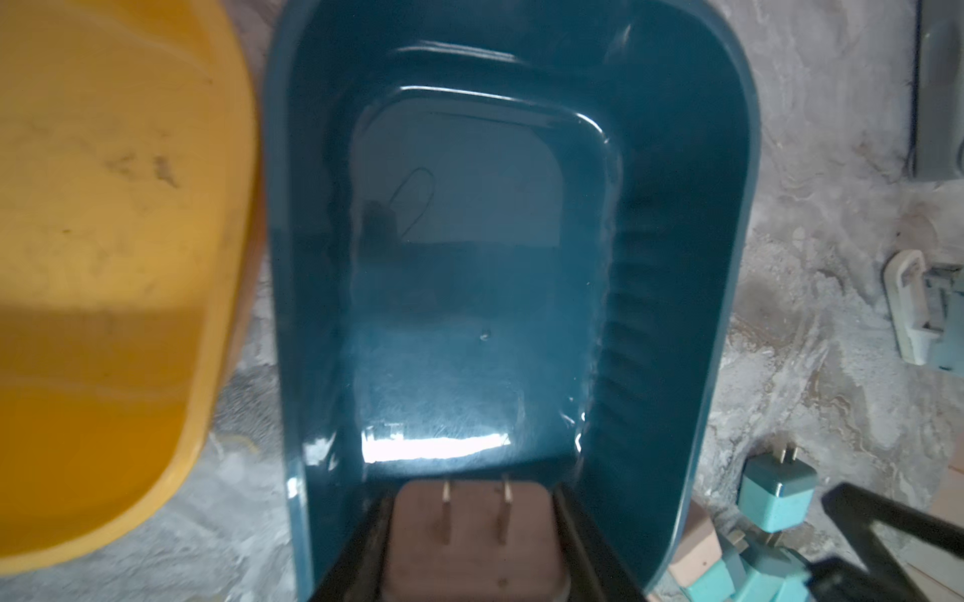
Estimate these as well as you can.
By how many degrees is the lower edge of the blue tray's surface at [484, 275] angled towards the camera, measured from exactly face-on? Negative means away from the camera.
-9
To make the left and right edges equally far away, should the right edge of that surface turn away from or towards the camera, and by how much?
Turn it towards the camera by 17 deg.
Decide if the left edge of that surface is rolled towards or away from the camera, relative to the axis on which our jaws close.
Towards.
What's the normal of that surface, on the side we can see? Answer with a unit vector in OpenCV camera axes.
(0.28, 0.22, -0.94)
